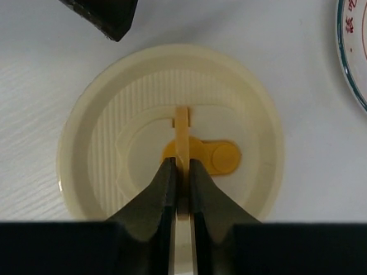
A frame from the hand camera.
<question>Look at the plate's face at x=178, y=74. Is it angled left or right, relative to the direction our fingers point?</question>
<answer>right</answer>
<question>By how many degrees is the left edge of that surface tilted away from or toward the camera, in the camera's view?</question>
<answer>toward by 6 deg</answer>
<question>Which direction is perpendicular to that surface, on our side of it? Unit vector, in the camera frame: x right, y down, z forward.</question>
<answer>x=0.12, y=0.15, z=-0.98</answer>
